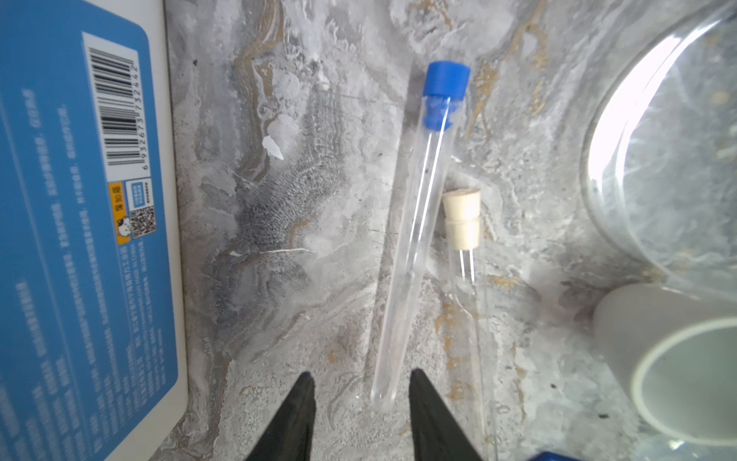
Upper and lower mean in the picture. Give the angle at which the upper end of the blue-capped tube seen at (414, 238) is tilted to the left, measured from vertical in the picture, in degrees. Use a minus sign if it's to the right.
-11
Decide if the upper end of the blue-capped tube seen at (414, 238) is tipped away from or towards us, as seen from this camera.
towards
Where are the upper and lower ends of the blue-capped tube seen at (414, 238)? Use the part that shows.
(449, 61) and (379, 408)
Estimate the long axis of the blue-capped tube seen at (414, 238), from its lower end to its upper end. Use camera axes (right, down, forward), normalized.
(0.14, -0.94, -0.32)
